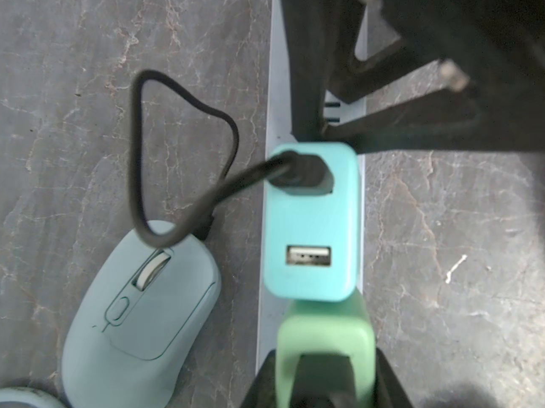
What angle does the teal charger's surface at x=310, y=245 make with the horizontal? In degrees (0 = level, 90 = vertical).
4°
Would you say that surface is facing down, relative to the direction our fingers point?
nope
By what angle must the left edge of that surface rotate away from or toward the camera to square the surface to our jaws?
turn it toward the camera by 8°
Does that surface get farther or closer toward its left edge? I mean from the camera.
farther
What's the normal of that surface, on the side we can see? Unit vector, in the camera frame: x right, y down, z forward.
(-0.31, -0.04, -0.95)
